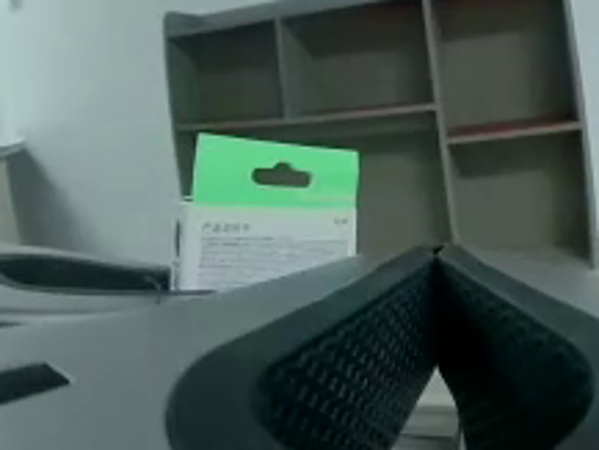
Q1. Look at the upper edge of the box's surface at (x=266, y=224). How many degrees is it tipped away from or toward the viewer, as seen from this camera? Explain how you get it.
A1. Normal (right, down, forward): x=0.29, y=0.21, z=-0.93
Result: Toward the viewer by 12 deg

